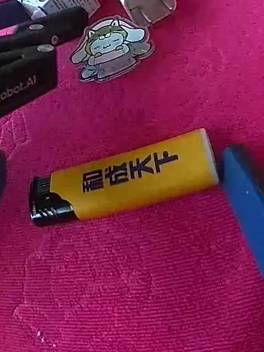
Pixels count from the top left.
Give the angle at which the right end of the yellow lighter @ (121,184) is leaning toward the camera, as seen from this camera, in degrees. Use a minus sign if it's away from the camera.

17

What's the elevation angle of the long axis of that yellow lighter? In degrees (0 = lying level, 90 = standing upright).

4 deg

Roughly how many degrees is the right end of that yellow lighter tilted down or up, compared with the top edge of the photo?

14 deg up

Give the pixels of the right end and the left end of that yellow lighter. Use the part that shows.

(214,157) and (27,203)

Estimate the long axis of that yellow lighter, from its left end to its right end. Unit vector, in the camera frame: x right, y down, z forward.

[0.94, -0.25, -0.24]

